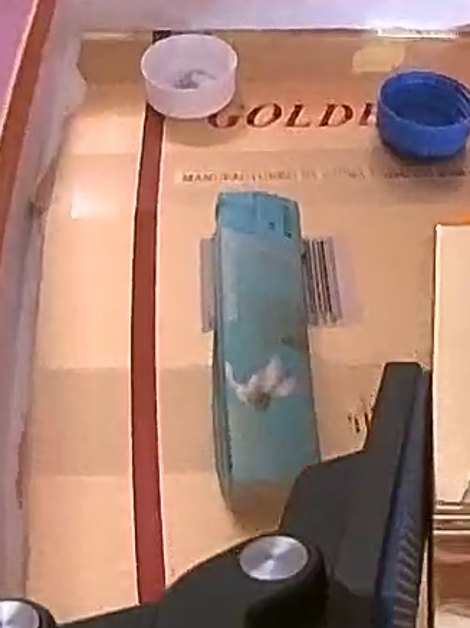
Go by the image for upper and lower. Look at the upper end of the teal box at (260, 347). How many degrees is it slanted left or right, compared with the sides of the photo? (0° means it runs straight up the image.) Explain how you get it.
Ends: upper (258, 190); lower (267, 503)
Result: Left by 2°.

